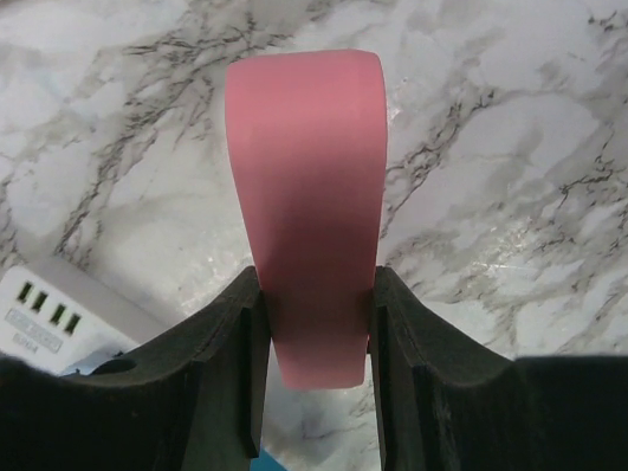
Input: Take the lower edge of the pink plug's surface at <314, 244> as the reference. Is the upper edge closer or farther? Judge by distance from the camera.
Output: Closer
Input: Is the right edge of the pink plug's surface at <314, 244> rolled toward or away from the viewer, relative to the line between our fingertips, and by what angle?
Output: Away by 2°
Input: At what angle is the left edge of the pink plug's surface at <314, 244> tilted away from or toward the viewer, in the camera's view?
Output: 0°
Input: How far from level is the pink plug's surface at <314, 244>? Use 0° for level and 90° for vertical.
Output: 48°
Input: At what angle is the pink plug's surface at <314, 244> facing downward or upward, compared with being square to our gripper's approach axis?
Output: Down by 1°
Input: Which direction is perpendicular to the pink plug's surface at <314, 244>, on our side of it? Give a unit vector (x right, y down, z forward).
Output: x=0.00, y=0.80, z=-0.59
